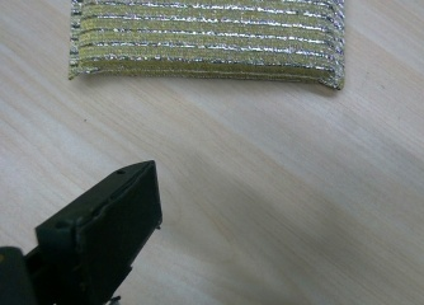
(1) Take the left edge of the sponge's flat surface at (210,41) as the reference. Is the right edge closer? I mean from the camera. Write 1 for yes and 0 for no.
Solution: 1
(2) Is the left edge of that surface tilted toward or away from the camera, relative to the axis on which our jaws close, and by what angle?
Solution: 3 deg toward
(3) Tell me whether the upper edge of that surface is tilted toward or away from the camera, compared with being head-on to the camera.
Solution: away
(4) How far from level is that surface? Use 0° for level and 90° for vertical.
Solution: 2 deg
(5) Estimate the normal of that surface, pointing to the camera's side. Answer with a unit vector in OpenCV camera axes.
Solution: x=-0.15, y=-0.18, z=-0.97
